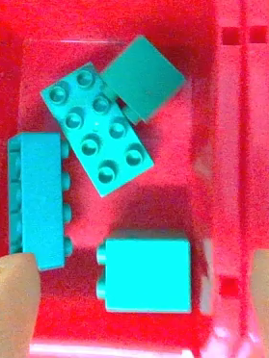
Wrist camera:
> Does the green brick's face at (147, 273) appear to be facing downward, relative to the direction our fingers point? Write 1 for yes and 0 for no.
0
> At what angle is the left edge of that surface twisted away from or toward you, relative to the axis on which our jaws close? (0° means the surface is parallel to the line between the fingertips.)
Away by 2°
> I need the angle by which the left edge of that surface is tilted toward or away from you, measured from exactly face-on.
Away by 1°
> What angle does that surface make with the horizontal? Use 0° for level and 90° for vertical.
2°
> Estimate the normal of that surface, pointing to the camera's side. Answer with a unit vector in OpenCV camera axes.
(-0.06, 0.02, -1.00)
